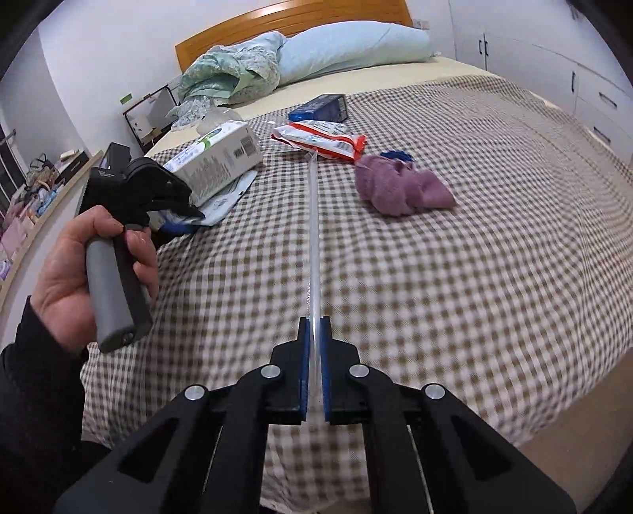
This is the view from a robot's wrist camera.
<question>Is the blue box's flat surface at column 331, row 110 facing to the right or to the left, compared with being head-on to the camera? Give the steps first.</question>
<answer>Normal (right, down, forward): [0.77, 0.22, -0.60]
Result: right</answer>
